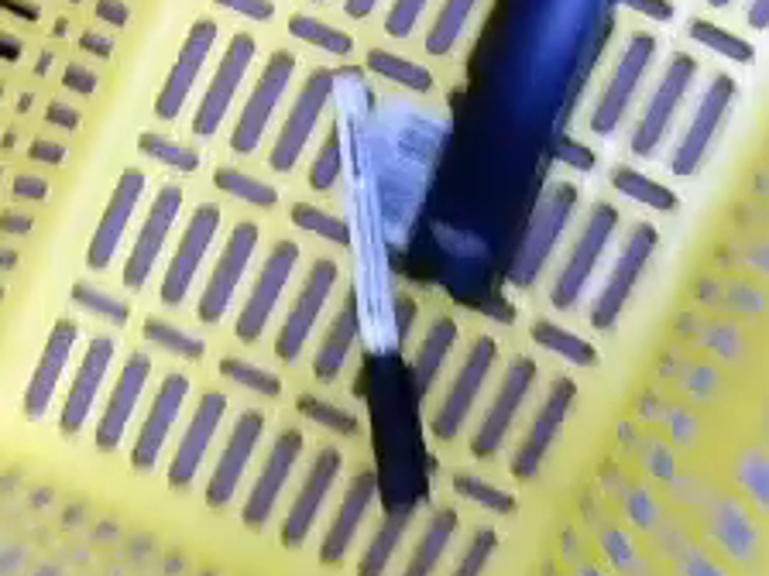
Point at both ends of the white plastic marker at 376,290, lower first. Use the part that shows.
407,508 and 344,73
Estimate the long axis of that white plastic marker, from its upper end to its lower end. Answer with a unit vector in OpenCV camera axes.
(0.14, 0.99, -0.10)
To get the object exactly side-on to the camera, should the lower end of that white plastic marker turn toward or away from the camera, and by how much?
Turn it away from the camera by 6°
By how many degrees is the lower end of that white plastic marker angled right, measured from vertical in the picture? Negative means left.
8
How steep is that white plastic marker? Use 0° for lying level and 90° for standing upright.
6°
